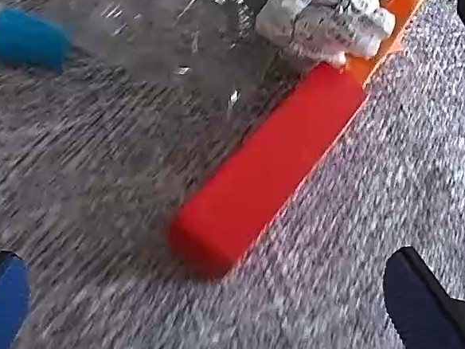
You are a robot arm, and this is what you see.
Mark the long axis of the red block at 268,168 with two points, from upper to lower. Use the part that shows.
346,71 and 188,263
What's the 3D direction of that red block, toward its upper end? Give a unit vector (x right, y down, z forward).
[0.59, -0.68, 0.44]
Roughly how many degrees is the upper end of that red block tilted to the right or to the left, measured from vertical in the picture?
to the right by 40°
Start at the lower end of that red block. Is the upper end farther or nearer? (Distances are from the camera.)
farther
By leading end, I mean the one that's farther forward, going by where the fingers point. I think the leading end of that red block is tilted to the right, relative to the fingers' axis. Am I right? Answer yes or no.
yes
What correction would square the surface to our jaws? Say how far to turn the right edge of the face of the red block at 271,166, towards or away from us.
turn it towards us by 14°
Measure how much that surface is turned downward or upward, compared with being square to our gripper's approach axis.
upward by 42°
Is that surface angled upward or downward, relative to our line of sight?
upward
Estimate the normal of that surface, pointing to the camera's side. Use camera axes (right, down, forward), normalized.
[0.29, -0.34, -0.90]
